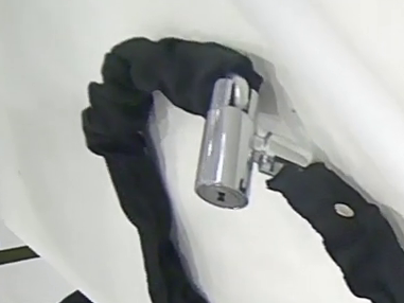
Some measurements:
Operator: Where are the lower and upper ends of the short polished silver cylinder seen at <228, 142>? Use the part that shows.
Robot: <218, 206> and <239, 76>
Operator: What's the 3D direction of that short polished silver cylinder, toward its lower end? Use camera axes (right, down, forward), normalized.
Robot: x=-0.21, y=0.84, z=-0.51
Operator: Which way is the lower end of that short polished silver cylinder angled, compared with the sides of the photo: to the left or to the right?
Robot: to the left
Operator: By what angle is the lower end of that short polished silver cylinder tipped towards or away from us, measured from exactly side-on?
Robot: towards us by 32 degrees
